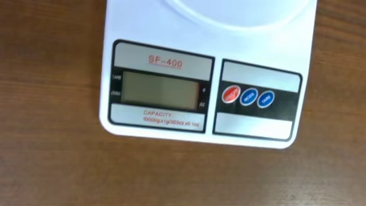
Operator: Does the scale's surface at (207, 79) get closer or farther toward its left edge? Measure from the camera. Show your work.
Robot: Normal (right, down, forward): x=0.14, y=0.05, z=-0.99
Result: Closer
